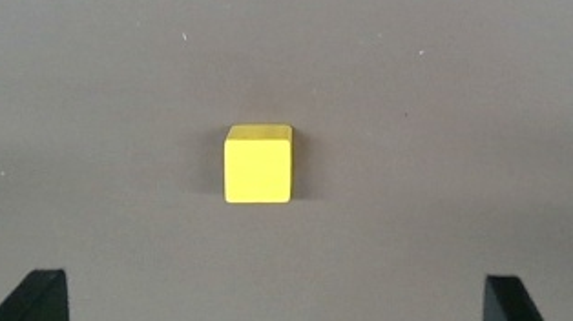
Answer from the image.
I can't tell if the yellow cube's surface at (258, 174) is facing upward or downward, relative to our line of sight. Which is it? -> down
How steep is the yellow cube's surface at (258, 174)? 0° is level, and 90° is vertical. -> 1°
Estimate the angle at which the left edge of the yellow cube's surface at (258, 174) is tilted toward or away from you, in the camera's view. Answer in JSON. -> {"direction": "away", "degrees": 7}
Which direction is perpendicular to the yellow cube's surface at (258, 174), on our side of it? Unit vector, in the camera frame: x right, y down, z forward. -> x=-0.08, y=0.30, z=-0.95
